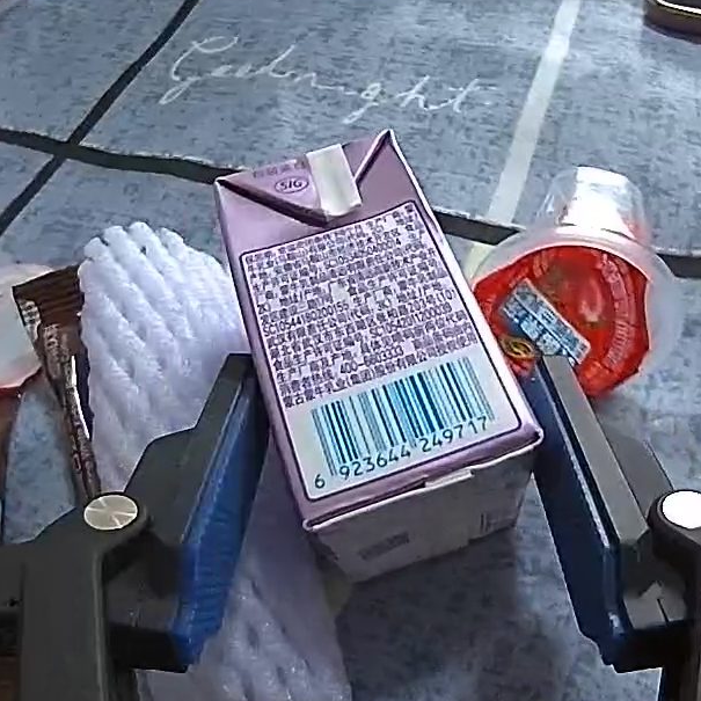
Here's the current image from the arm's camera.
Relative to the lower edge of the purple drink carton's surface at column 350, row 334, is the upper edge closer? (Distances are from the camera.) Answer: no
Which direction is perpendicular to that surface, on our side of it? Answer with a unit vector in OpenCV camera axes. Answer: x=-0.15, y=-0.51, z=-0.85
